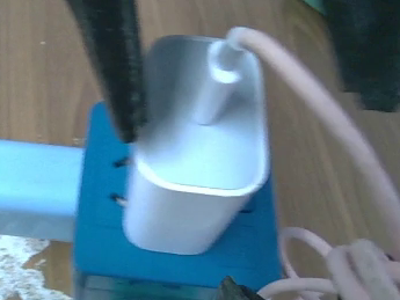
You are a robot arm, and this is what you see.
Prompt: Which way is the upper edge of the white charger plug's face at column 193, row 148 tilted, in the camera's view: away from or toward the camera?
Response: away from the camera

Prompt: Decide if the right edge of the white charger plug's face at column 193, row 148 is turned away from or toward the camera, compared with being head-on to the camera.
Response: away from the camera

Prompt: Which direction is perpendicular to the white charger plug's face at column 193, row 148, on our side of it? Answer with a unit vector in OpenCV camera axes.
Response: (0.22, -0.48, -0.85)

